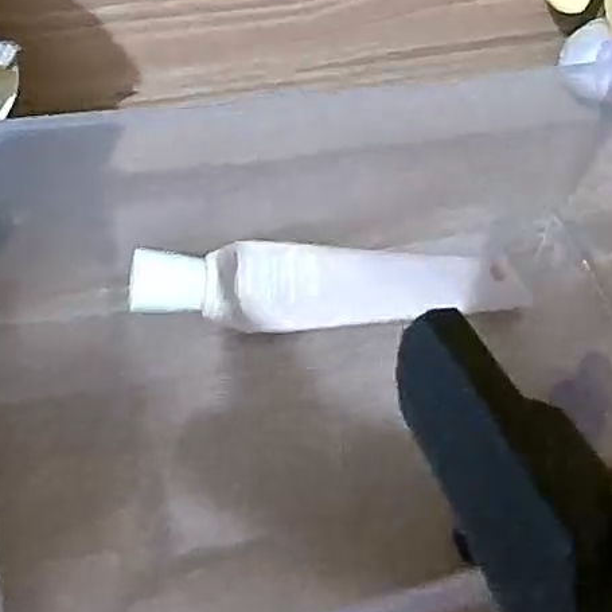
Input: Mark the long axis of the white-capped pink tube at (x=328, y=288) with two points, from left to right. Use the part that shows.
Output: (x=127, y=285) and (x=528, y=282)
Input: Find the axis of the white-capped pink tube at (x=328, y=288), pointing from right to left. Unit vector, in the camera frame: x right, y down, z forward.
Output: [-0.96, 0.00, -0.30]
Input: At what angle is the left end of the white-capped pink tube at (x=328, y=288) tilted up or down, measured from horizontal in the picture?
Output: 0°
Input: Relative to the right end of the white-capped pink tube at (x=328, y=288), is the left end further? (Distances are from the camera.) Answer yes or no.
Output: no
